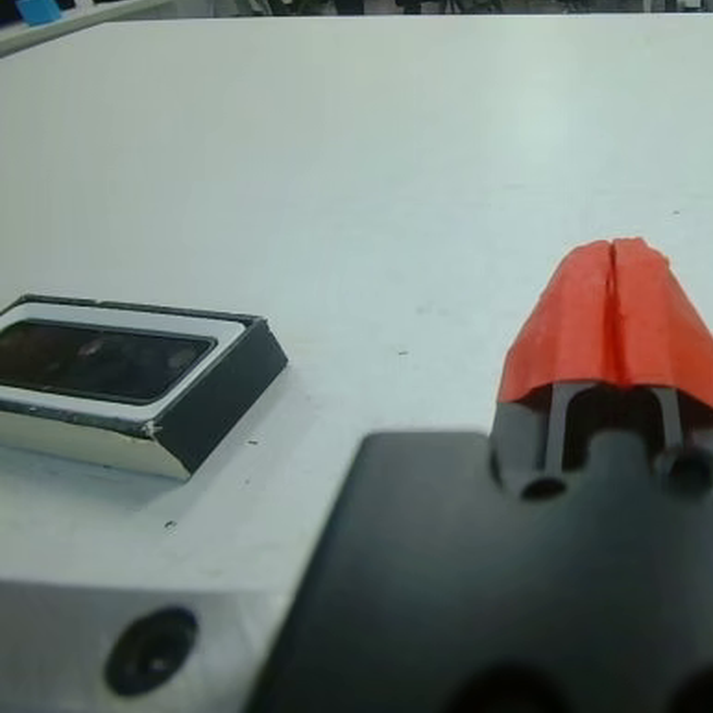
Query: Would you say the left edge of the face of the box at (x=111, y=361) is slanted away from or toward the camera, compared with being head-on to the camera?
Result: away
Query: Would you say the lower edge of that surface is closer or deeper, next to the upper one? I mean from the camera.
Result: closer
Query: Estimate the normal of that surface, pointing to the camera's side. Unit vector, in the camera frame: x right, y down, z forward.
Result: (-0.32, -0.74, -0.59)
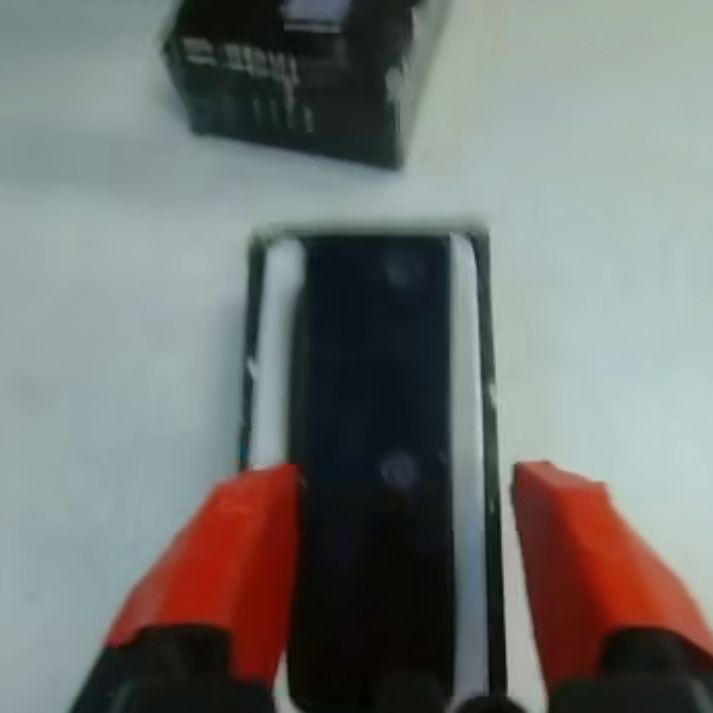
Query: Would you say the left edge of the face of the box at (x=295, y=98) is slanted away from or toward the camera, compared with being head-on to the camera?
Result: away
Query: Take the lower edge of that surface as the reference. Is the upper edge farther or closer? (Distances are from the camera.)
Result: closer
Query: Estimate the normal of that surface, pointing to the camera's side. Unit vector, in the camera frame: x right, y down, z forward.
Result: (-0.27, 0.83, -0.49)
